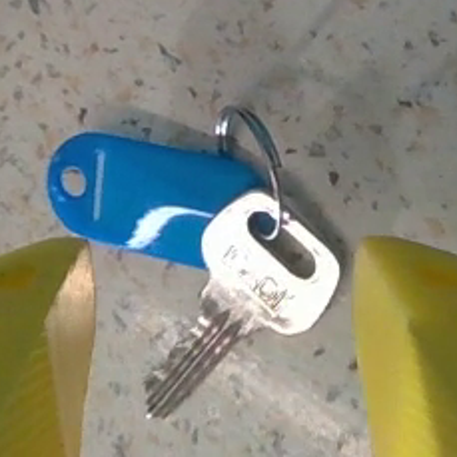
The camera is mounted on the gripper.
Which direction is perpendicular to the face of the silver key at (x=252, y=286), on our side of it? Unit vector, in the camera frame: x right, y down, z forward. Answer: x=-0.45, y=0.31, z=-0.84
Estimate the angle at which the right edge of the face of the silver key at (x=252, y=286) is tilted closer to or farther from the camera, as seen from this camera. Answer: 27° closer
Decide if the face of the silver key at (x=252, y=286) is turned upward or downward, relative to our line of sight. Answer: down
